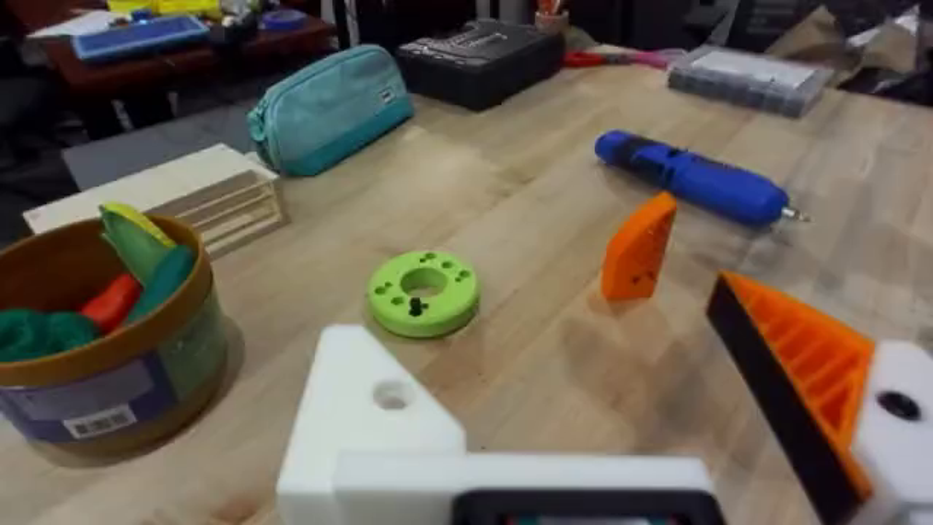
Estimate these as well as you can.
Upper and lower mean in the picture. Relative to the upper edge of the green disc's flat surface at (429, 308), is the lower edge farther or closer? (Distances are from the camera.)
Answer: Closer.
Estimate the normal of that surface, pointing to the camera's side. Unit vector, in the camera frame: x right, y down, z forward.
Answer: [-0.02, -0.78, -0.62]
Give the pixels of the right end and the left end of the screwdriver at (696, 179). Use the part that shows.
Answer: (807, 224) and (597, 139)
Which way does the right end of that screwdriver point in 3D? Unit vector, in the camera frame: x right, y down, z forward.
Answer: [0.64, 0.46, -0.61]
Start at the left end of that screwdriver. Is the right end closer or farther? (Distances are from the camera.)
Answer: Closer.
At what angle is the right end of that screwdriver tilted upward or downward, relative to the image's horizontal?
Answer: Down by 22°.
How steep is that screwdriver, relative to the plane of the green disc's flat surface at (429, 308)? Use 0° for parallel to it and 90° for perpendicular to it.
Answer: 0°.
